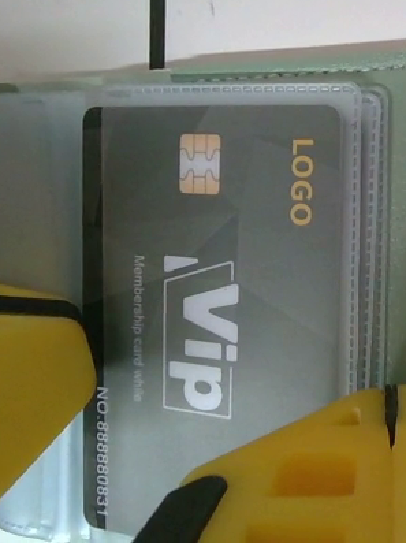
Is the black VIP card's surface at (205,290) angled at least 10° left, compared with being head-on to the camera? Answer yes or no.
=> yes
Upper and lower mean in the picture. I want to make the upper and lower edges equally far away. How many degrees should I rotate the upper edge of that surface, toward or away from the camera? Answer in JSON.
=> {"turn": "away", "degrees": 11}
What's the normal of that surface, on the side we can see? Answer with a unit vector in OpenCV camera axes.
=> [-0.54, 0.13, -0.83]
